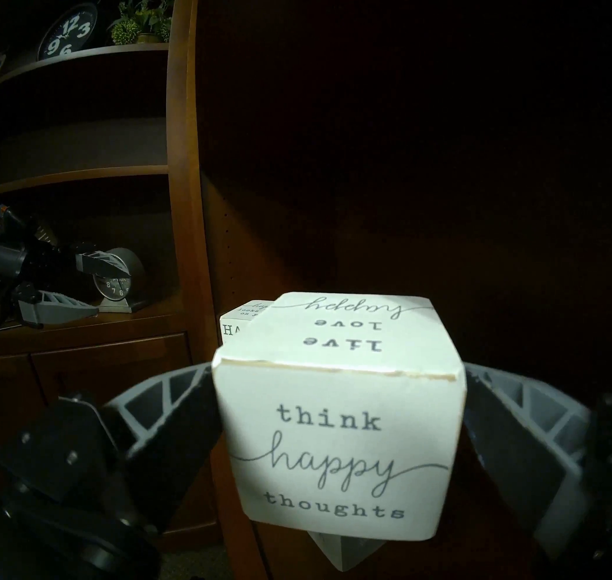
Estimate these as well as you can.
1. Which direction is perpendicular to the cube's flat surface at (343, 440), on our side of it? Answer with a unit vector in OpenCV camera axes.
x=-0.24, y=0.26, z=-0.94
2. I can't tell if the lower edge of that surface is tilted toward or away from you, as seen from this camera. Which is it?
Away
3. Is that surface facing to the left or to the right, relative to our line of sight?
Left
